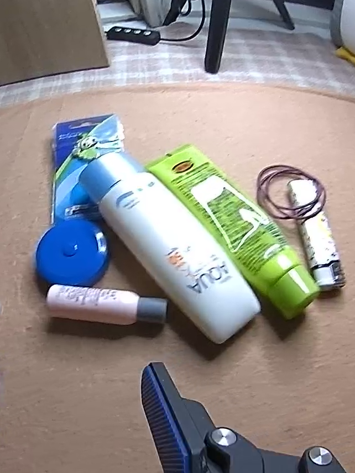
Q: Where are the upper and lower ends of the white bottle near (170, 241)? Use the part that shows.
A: (95, 157) and (239, 329)
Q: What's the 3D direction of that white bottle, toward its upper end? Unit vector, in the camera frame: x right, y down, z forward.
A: [-0.62, -0.72, 0.31]
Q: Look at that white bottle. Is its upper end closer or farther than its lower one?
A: farther
